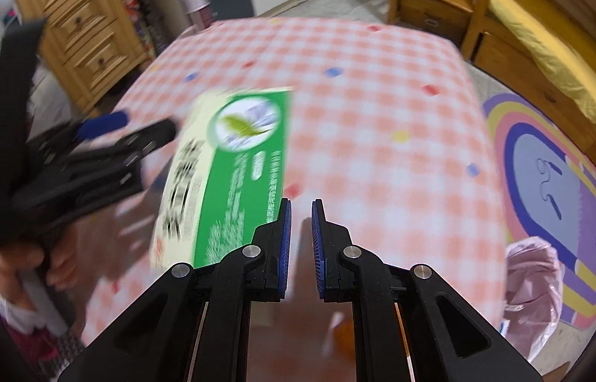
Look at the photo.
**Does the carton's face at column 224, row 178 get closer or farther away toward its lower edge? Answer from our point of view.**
Closer

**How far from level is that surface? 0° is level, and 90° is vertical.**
2 degrees

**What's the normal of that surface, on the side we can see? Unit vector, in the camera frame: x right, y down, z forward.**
x=-0.07, y=-0.43, z=-0.90

